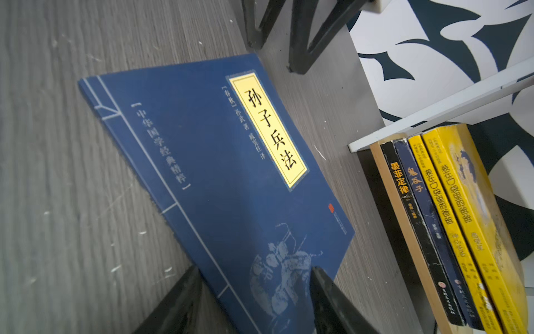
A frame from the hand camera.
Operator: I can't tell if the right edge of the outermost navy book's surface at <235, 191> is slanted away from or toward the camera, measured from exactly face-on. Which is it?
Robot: Away
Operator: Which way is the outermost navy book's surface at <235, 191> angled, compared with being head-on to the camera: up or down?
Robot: Up
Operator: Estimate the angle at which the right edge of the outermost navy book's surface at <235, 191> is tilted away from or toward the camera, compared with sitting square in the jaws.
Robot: Away by 35°
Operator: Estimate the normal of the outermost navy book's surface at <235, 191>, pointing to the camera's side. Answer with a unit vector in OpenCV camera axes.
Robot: x=0.62, y=-0.31, z=-0.72
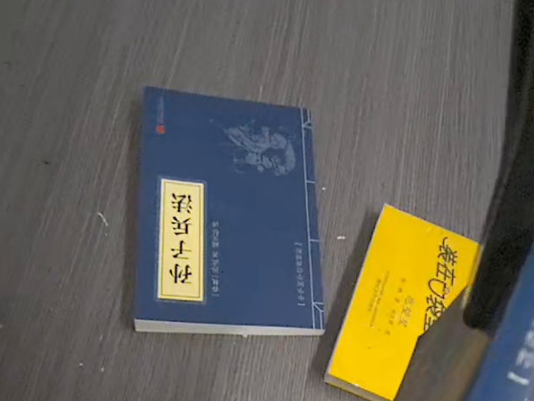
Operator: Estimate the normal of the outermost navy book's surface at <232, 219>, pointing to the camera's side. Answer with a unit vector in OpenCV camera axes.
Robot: x=0.14, y=-0.62, z=-0.77
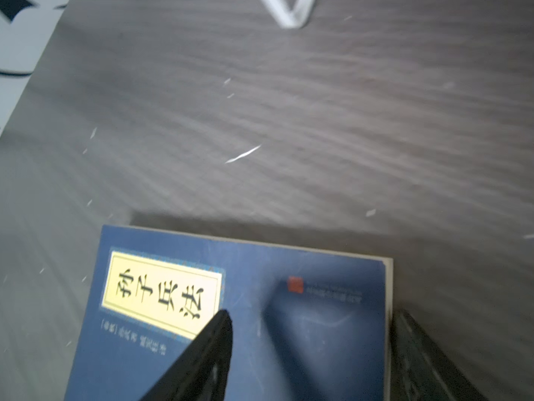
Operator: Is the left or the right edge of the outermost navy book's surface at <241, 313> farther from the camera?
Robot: Left
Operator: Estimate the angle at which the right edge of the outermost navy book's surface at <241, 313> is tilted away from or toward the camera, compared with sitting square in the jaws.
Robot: Toward by 25°
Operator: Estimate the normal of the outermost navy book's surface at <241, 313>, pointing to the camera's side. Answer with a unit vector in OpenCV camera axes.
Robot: x=-0.56, y=-0.14, z=-0.81
